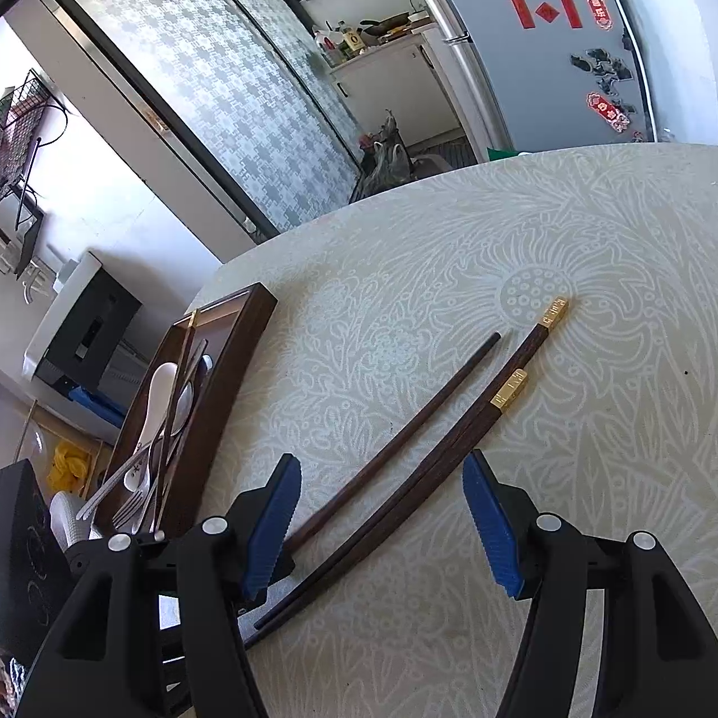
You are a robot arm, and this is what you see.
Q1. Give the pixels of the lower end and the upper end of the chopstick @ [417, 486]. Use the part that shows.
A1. [243, 644] and [567, 300]

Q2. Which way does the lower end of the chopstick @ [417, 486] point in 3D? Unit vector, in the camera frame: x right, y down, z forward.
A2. x=-0.68, y=0.73, z=-0.06

